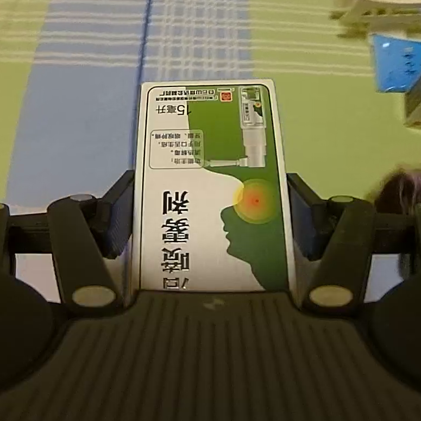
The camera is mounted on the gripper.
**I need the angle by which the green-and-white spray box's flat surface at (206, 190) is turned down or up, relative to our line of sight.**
19° up

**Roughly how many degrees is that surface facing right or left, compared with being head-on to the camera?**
1° left

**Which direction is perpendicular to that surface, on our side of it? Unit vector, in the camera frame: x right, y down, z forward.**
x=-0.01, y=-0.28, z=-0.96

